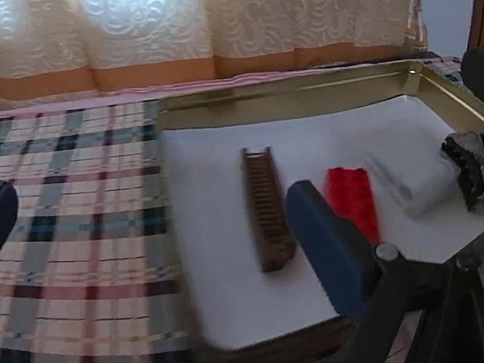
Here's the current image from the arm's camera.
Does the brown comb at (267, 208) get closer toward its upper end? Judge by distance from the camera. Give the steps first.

Ends: upper (254, 146); lower (277, 271)
Axis, lower to upper (right, down, forward): [-0.11, -0.68, 0.72]
Result: no

